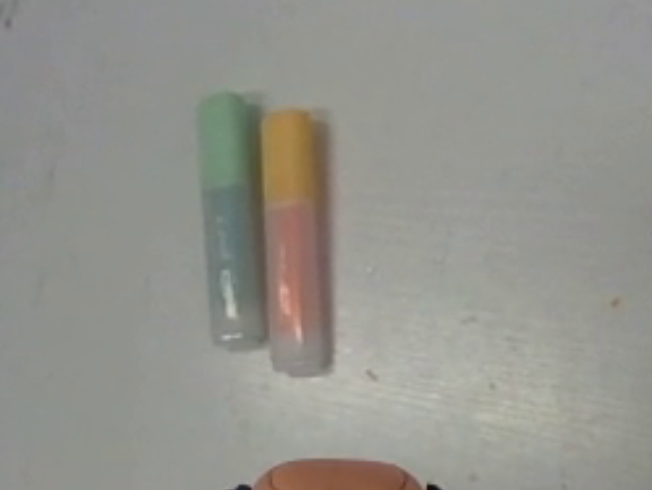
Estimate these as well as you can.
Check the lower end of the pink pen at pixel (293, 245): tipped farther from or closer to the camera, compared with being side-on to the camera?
closer
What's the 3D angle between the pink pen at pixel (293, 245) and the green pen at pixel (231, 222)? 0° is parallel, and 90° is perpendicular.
2°
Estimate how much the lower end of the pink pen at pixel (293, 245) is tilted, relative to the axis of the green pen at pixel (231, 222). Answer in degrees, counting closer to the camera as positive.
-1
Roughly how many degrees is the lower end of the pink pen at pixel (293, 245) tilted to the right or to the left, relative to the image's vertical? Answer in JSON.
{"direction": "right", "degrees": 3}
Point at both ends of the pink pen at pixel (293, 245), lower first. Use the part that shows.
(299, 375) and (287, 111)
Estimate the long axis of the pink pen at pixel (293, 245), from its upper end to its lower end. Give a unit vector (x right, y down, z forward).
x=0.05, y=0.98, z=-0.21
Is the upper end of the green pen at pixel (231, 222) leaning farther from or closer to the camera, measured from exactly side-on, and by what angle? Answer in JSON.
{"direction": "farther", "degrees": 15}
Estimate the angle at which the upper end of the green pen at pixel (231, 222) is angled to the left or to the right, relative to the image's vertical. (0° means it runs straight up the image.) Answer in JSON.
{"direction": "left", "degrees": 4}
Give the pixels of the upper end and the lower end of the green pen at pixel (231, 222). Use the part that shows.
(222, 92) and (240, 347)
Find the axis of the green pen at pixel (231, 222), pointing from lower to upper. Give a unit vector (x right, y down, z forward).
x=-0.08, y=-0.97, z=0.23
